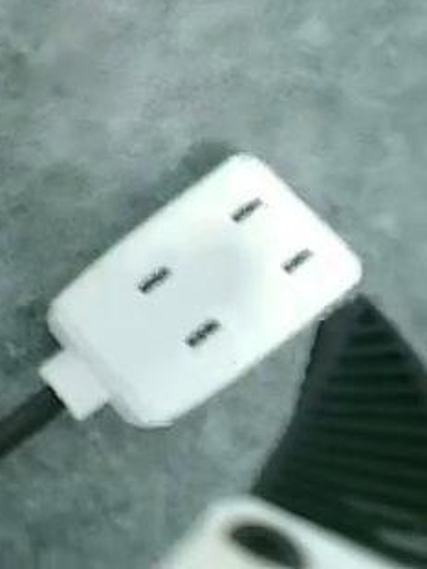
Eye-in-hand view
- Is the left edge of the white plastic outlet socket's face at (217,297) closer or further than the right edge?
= closer
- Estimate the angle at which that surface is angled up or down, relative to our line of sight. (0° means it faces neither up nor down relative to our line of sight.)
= up by 9 degrees
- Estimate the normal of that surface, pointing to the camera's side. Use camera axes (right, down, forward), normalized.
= [0.24, -0.17, -0.96]
